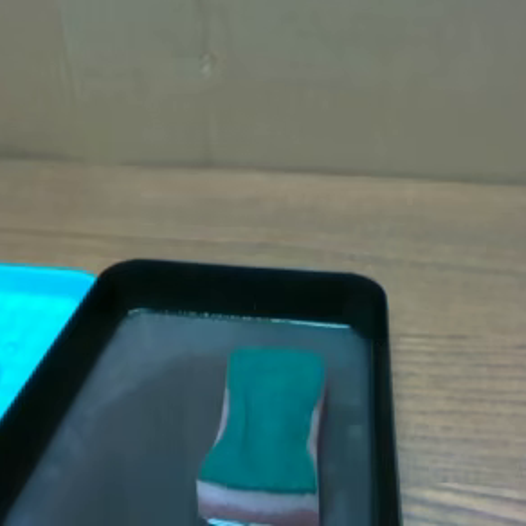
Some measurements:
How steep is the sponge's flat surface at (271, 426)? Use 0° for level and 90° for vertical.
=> 1 deg
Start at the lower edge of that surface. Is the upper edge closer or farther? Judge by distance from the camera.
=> Farther
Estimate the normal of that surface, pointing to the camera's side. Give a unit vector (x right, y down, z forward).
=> (0.00, -0.84, -0.54)
